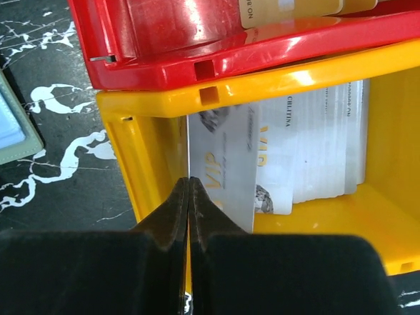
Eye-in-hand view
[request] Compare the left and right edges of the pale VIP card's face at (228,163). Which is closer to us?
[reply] The right edge
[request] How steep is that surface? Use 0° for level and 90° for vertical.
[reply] 17°
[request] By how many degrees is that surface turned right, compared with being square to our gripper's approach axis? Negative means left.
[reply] -17
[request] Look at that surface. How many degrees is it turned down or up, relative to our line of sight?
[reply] 23° down
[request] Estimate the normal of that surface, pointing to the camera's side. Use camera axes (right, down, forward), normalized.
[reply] x=-0.20, y=0.37, z=-0.91
